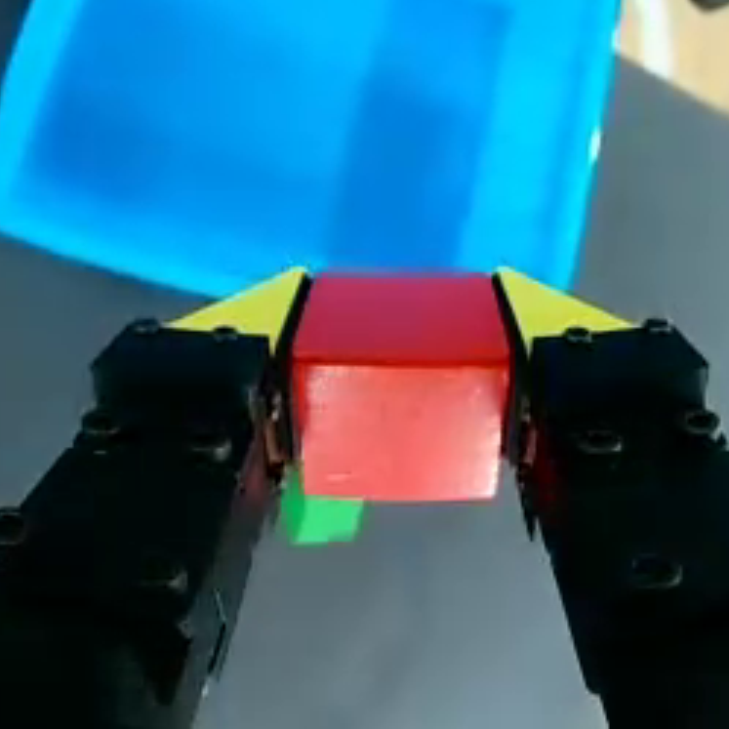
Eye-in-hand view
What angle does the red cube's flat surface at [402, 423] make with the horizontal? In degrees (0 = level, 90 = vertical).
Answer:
33°.
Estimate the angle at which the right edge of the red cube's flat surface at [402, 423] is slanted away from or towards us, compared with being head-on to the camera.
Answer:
1° towards.
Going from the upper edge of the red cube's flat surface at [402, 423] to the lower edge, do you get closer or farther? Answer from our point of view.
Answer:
Farther.
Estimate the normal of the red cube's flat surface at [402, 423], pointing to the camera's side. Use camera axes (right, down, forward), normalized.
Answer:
x=-0.07, y=0.51, z=-0.85
